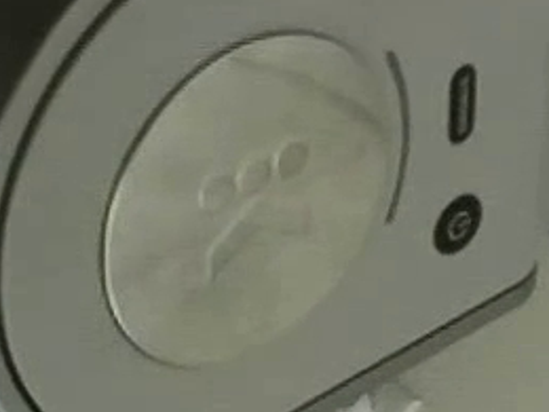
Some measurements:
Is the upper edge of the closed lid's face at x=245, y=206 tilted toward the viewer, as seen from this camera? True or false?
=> true
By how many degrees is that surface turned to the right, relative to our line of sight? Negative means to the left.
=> 46
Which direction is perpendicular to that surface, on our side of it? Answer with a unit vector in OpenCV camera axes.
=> [0.69, 0.36, -0.63]
